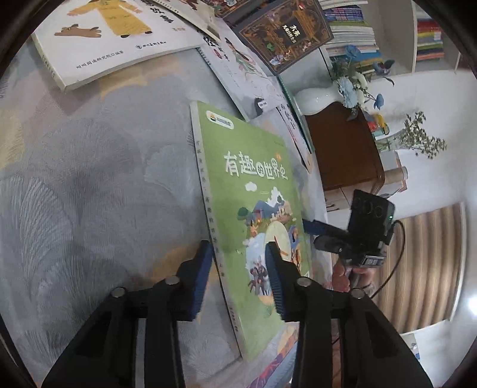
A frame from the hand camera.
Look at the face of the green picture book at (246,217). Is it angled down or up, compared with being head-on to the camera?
Up.
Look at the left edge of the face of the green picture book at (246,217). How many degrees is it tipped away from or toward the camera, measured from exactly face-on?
Toward the camera by 53 degrees.
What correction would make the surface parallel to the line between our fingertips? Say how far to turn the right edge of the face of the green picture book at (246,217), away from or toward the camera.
Turn it toward the camera by 49 degrees.
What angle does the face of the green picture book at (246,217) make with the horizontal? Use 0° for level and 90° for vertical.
2 degrees.
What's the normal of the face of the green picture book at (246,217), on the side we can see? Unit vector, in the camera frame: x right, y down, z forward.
[0.77, -0.20, -0.60]
